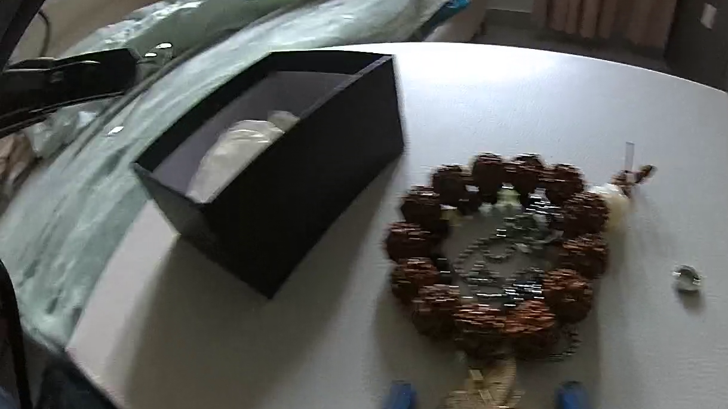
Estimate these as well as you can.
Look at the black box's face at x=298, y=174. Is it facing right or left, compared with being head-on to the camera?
Right.
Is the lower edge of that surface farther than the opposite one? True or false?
True.
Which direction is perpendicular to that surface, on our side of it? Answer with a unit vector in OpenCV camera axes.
(0.77, 0.28, -0.58)
